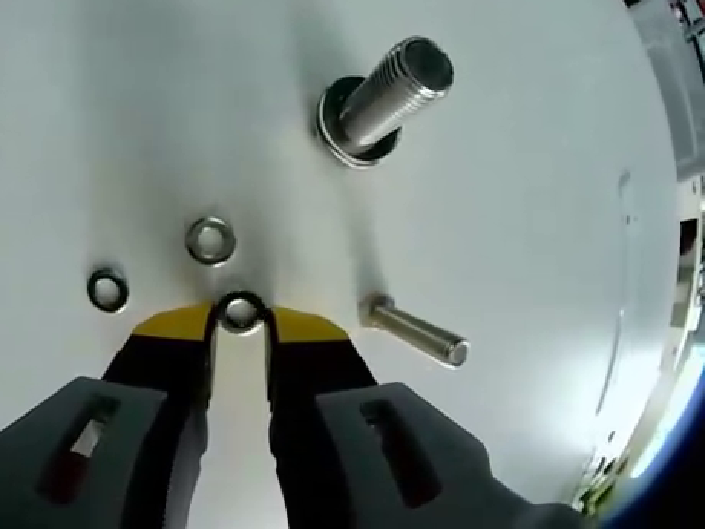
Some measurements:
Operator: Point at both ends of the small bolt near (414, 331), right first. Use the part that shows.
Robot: (467, 358) and (360, 301)
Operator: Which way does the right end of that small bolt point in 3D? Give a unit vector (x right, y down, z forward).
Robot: (0.34, 0.10, -0.94)
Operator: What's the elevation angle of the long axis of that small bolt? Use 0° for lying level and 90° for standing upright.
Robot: 88°
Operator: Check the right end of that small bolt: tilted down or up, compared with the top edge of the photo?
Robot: down
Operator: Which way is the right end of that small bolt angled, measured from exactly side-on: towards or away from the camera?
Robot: towards the camera
